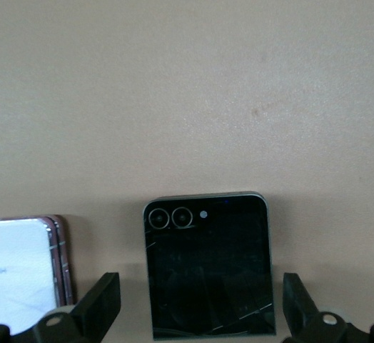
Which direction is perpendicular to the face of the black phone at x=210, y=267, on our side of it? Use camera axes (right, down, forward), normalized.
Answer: x=-0.13, y=0.05, z=-0.99
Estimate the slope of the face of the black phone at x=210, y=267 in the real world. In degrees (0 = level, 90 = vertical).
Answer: 2 degrees
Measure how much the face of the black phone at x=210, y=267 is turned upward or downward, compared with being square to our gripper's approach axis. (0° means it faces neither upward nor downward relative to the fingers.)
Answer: Up by 2 degrees
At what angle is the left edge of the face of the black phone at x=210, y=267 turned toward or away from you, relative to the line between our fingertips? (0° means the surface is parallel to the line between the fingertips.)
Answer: Away by 1 degree
